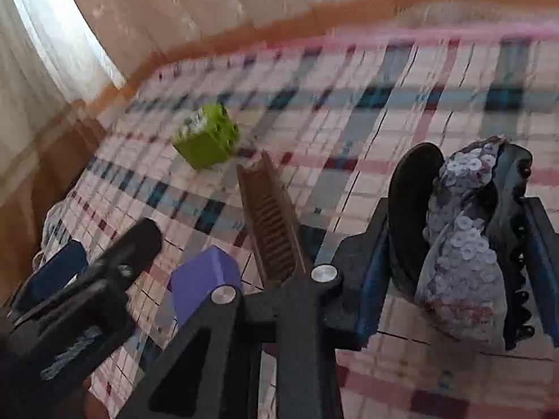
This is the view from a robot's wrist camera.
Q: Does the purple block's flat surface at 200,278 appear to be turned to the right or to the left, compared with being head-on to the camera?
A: To the left
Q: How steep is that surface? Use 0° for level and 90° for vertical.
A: 0°
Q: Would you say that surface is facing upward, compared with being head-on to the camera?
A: Yes
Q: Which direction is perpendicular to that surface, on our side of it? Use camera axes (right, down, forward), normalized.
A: (-0.55, -0.50, -0.67)
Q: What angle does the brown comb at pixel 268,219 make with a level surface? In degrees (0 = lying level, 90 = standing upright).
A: 1°
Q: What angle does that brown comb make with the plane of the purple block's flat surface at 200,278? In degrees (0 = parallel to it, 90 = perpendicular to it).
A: 1°
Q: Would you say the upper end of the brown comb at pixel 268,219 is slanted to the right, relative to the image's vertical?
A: No
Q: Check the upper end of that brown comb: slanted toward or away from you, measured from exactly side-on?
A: Away from me
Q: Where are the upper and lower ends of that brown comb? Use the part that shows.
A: 254,153 and 286,283
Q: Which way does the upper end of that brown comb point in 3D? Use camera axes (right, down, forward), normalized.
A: (-0.18, -0.70, 0.69)
